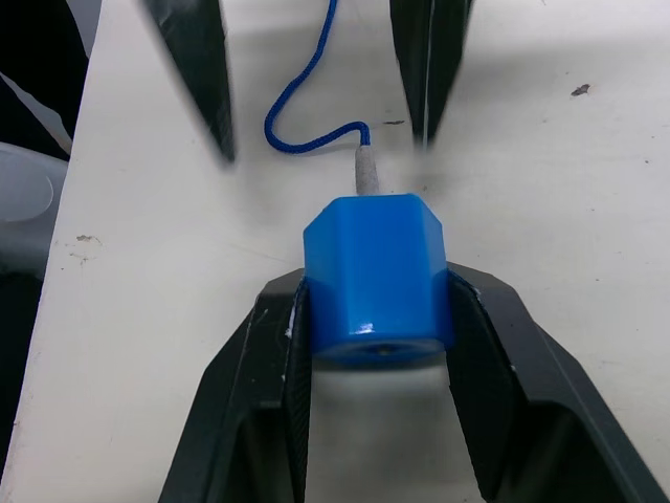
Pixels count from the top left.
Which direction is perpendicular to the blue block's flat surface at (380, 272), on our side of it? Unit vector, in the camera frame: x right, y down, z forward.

x=0.02, y=-0.34, z=-0.94

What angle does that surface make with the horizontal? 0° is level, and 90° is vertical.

7 degrees

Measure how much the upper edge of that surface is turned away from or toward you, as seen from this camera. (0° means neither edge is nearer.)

17 degrees away from me

